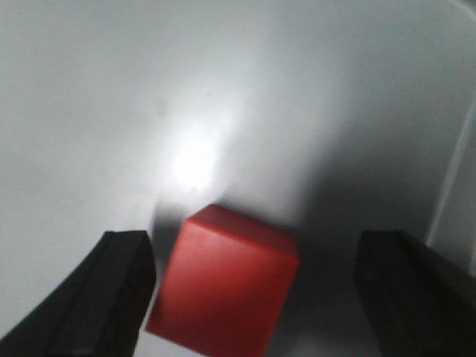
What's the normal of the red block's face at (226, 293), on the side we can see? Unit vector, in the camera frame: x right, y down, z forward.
[-0.06, -0.06, -1.00]
